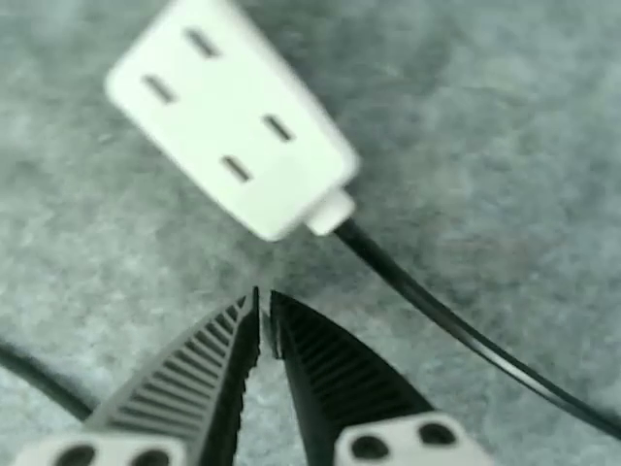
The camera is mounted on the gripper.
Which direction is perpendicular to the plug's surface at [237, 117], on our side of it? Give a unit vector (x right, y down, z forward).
(-0.02, 0.40, -0.92)

